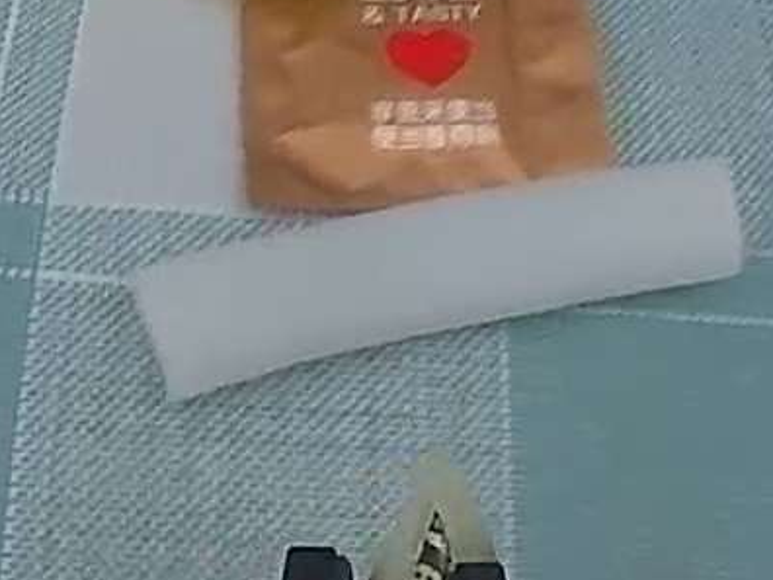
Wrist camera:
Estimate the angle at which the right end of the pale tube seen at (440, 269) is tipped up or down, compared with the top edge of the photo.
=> 12 deg up
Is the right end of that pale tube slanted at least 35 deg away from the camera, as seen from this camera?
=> no
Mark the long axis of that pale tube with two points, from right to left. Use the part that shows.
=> (737, 208) and (142, 332)
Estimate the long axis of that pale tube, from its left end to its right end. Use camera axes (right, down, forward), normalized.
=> [0.96, -0.20, 0.21]
